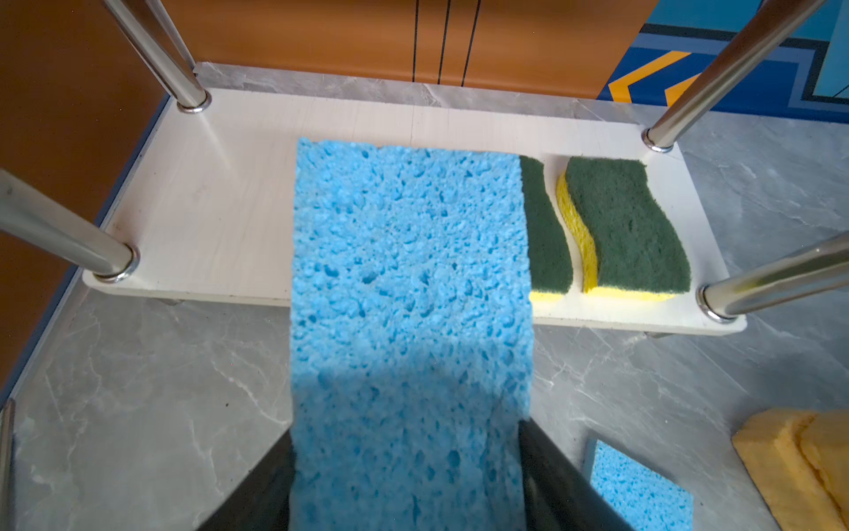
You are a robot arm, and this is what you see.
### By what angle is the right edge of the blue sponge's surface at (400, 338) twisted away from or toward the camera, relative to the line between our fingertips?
10° away from the camera

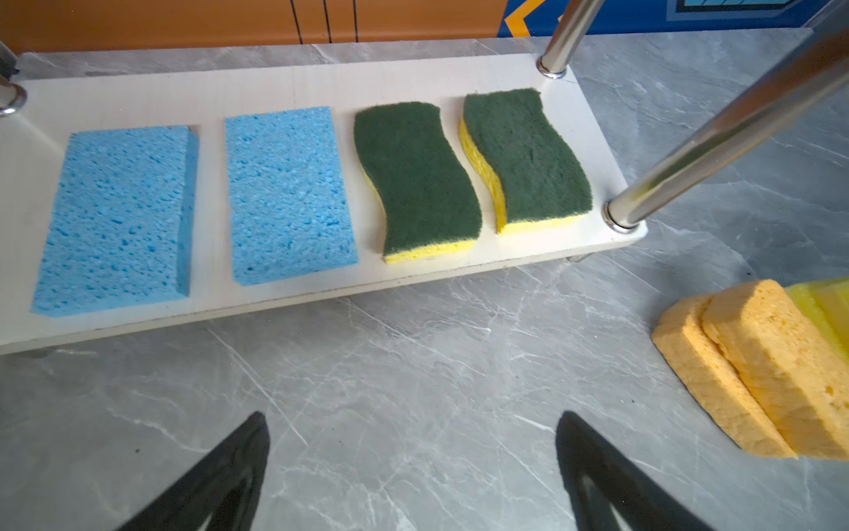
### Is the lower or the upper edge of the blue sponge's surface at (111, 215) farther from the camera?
The upper edge

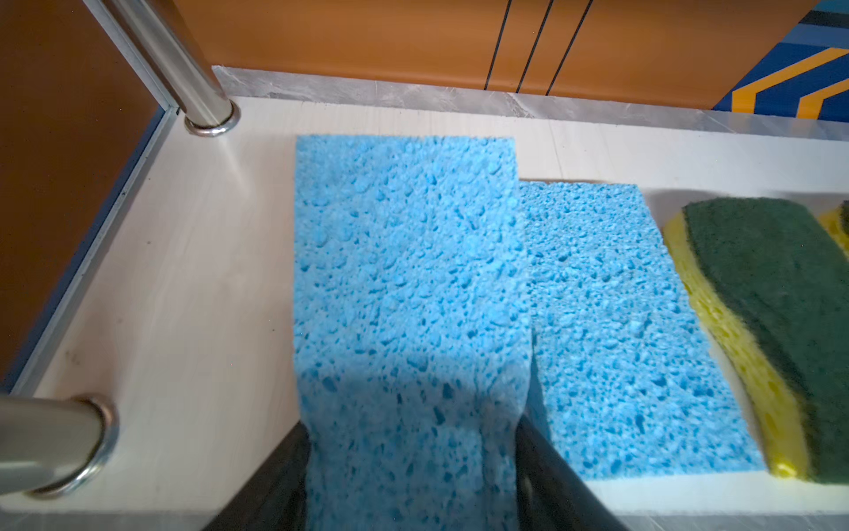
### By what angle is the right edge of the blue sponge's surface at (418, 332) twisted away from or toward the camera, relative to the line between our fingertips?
1° away from the camera

